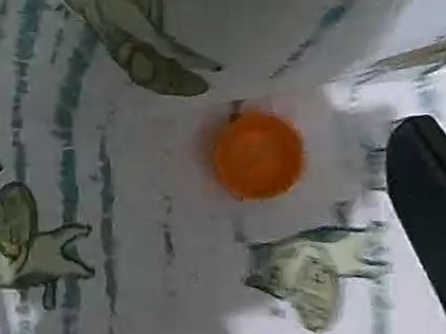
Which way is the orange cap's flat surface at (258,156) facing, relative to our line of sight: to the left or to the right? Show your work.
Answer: Normal (right, down, forward): [0.10, 0.07, -0.99]
Result: right
